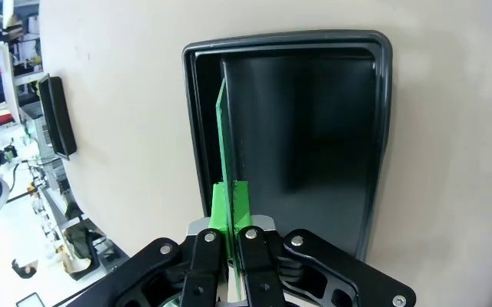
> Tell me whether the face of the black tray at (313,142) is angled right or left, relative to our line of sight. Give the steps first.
Normal (right, down, forward): (-0.61, 0.33, -0.72)
Result: left
